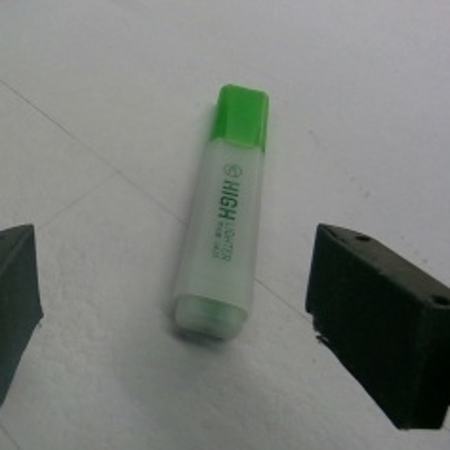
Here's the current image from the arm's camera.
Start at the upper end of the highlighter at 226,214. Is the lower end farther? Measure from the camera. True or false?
false
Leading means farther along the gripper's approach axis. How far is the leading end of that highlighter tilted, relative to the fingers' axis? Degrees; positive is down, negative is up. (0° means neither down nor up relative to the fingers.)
-36
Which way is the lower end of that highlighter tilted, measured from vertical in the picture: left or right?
left
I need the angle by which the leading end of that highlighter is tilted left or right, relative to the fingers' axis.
right by 18°
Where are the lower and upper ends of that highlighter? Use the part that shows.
206,338 and 247,86
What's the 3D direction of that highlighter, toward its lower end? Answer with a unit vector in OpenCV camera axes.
[-0.13, 0.78, -0.61]
